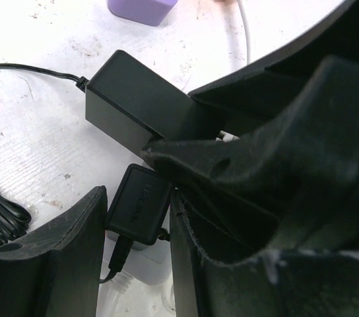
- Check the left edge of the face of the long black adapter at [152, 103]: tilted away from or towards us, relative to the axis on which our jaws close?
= towards us
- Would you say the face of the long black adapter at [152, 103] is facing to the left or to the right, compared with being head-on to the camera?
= to the right
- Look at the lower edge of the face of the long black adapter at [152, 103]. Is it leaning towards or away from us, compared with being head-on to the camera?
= towards us
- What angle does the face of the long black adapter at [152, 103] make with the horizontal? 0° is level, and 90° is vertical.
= 12°
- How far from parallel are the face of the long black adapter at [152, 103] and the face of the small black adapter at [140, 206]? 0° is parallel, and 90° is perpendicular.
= 2°
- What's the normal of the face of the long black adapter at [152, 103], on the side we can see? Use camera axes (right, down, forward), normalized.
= x=0.27, y=-0.27, z=-0.92
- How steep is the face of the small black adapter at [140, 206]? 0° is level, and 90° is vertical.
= 14°
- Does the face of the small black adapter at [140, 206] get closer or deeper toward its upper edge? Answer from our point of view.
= deeper
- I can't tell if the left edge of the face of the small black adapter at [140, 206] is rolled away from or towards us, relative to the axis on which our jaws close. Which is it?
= towards us
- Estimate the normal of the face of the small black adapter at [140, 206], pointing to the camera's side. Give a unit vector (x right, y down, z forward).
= x=0.26, y=-0.31, z=-0.92
